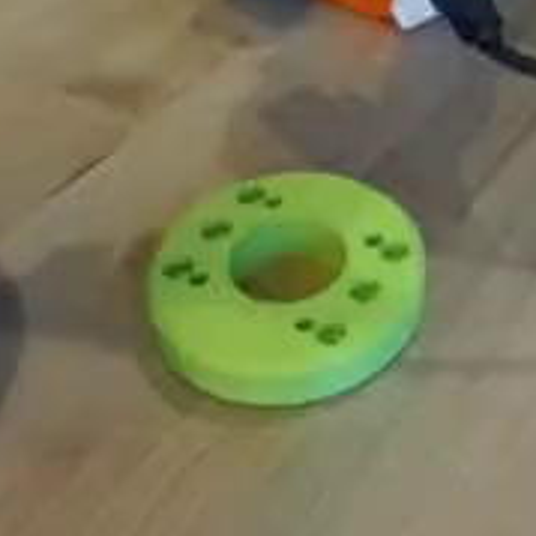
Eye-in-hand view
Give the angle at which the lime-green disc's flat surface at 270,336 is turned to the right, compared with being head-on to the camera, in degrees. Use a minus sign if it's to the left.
-7

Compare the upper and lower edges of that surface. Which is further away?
Upper

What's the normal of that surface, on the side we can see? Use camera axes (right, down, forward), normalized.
x=-0.10, y=-0.68, z=-0.73

